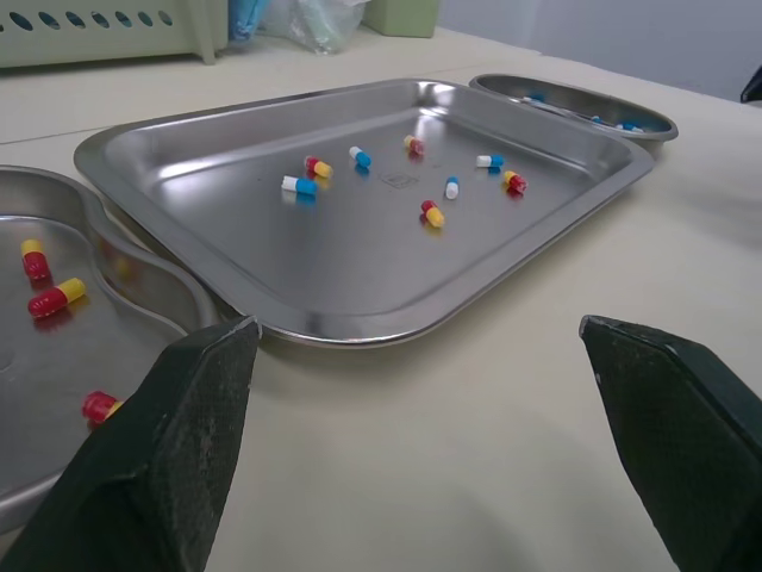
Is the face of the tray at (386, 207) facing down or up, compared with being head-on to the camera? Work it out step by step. Normal (right, down, forward): (0.11, -0.79, -0.60)
Result: Up
